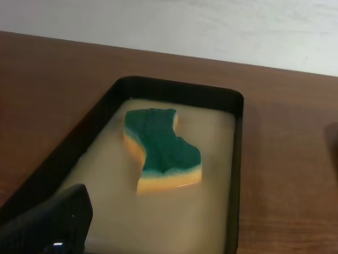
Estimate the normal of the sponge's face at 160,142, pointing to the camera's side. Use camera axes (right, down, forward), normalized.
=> [0.00, -0.80, -0.60]
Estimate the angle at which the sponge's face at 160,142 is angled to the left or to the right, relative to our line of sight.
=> 2° left
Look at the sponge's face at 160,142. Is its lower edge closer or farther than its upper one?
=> closer
